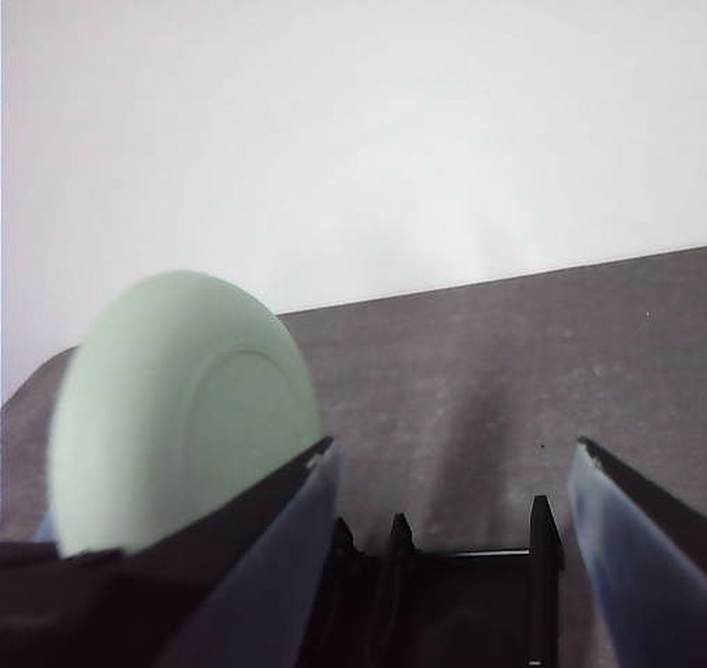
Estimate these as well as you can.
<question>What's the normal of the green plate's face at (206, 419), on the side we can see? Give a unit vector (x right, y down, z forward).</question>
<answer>[0.87, -0.19, -0.46]</answer>
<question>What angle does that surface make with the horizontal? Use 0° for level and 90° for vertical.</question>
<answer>85°</answer>
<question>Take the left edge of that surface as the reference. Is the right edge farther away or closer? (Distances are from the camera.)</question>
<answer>Farther away</answer>
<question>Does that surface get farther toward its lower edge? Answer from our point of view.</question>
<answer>No</answer>
